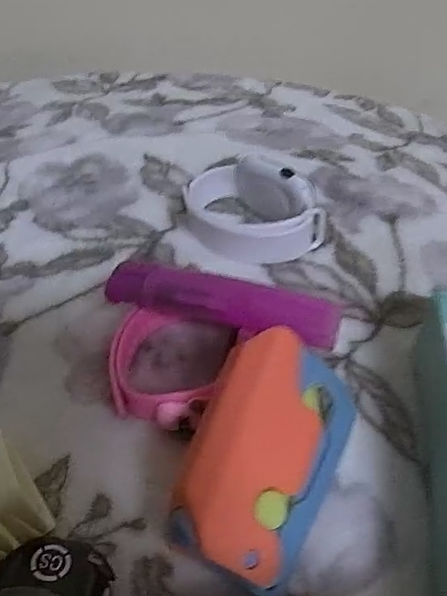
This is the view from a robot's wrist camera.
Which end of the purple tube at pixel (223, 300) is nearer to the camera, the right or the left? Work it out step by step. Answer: Ends: right (338, 328); left (105, 282)
Axis, left to right (right, down, forward): x=0.96, y=0.17, z=-0.24
Result: the right end
